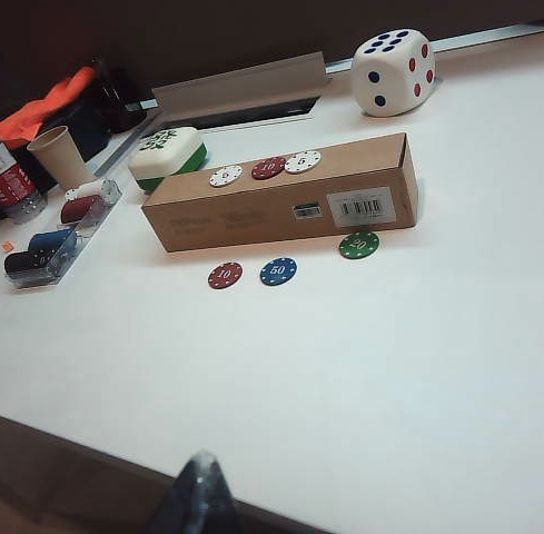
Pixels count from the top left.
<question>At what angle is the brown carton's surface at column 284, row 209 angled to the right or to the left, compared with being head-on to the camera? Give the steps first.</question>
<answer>Normal (right, down, forward): [-0.28, 0.65, -0.71]
Result: 18 deg left</answer>
